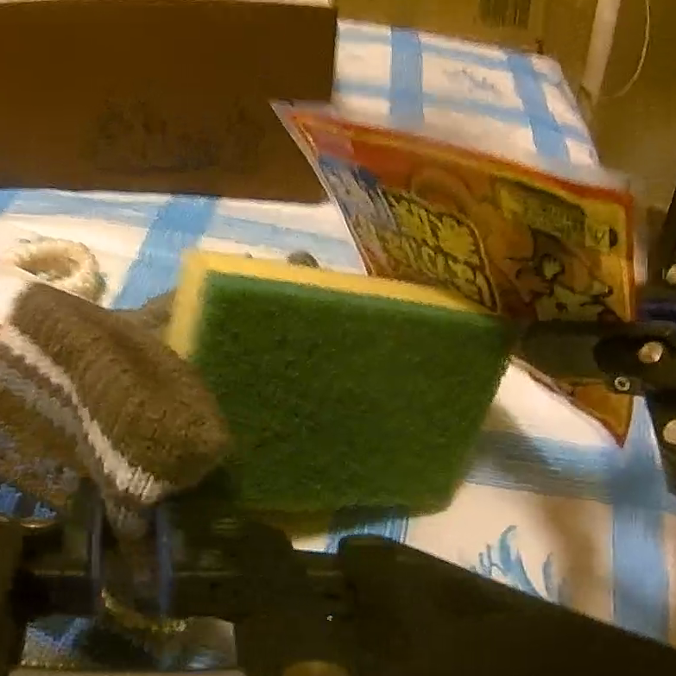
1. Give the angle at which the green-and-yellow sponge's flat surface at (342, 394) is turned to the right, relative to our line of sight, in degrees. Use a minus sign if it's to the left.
22
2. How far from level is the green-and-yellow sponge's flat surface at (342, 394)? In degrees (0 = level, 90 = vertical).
74°.
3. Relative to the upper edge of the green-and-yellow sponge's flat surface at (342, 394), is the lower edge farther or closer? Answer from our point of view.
Farther.
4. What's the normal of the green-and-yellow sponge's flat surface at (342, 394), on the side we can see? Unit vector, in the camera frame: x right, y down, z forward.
x=0.31, y=0.50, z=-0.81
